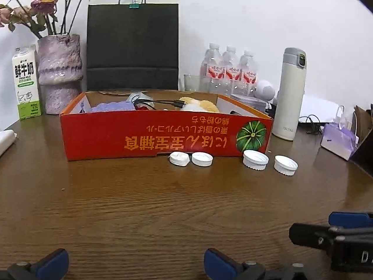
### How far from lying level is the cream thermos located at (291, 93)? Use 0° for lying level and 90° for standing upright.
89 degrees

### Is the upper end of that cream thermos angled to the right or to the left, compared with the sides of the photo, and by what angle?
right by 9 degrees

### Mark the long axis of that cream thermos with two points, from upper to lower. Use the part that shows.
(296, 47) and (281, 139)

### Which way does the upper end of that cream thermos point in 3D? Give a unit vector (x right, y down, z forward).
(0.11, -0.93, -0.35)

